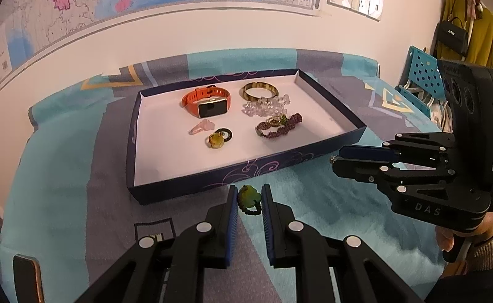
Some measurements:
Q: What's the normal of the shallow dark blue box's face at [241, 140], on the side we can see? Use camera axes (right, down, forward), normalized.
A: (0.07, -0.67, -0.74)
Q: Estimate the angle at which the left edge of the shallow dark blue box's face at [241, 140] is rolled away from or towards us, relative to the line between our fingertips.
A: 3° towards
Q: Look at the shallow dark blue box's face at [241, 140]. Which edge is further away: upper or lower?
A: Upper
